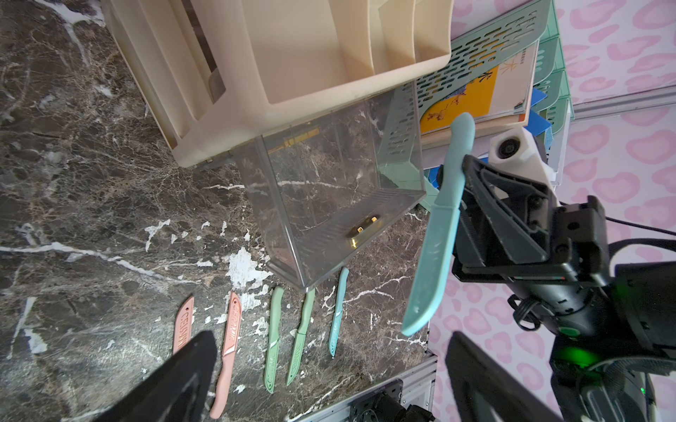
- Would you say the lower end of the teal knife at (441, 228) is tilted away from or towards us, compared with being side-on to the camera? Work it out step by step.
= Ends: lower (416, 340); upper (466, 112)
Axis, upper to lower (right, down, forward): (-0.37, 0.84, -0.39)
Result: Towards
